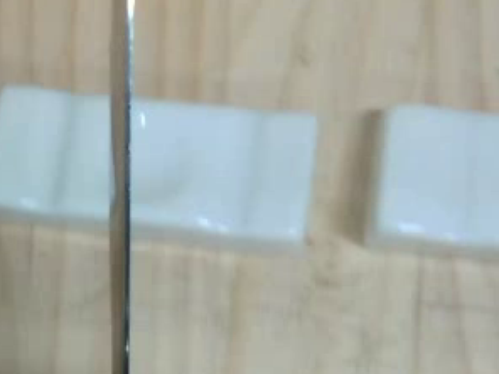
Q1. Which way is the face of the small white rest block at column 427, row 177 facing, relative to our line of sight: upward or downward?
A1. Upward

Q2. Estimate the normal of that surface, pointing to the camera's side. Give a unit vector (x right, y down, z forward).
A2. x=0.03, y=-0.17, z=-0.98

